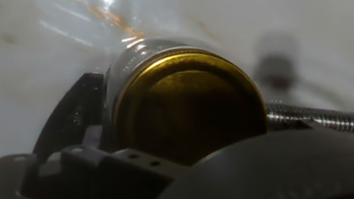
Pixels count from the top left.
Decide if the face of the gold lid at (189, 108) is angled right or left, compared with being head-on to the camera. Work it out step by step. Normal (right, down, forward): x=0.16, y=0.15, z=-0.98
Result: right
